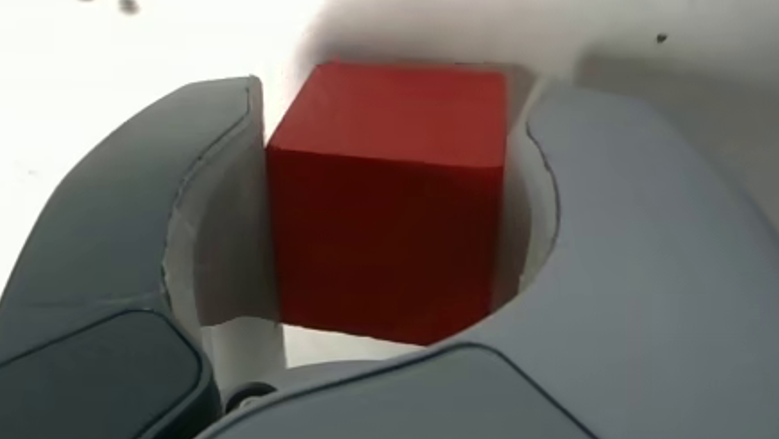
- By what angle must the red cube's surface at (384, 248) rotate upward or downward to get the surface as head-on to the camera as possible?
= turn it 29° up
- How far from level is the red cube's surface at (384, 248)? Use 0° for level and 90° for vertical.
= 7°
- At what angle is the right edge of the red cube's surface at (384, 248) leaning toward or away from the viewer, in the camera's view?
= 10° toward
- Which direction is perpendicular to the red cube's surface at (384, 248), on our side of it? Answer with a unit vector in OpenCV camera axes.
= x=-0.14, y=0.45, z=-0.88
